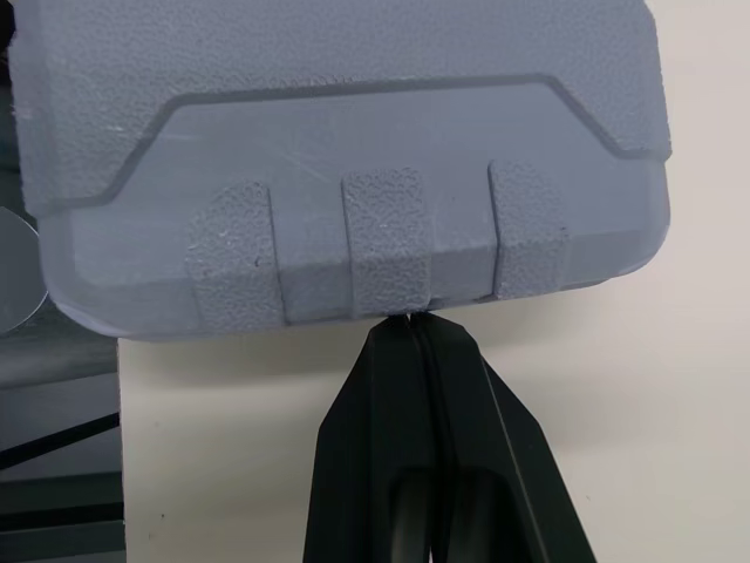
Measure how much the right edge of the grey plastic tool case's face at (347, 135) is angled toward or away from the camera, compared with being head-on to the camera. 3° away
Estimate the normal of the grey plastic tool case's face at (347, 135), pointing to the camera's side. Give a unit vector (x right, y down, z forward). [0.10, -0.05, -0.99]
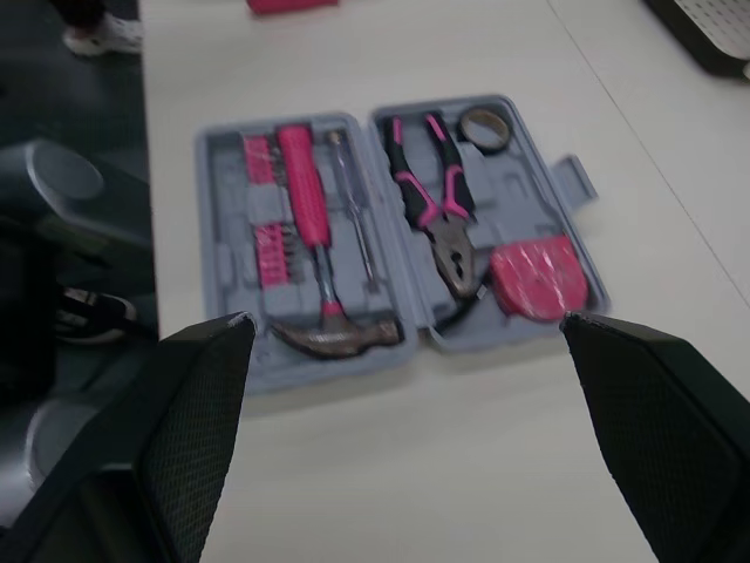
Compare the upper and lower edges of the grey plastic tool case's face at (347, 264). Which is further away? upper
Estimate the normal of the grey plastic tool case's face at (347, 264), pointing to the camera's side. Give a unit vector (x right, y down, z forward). [0.04, -0.49, -0.87]
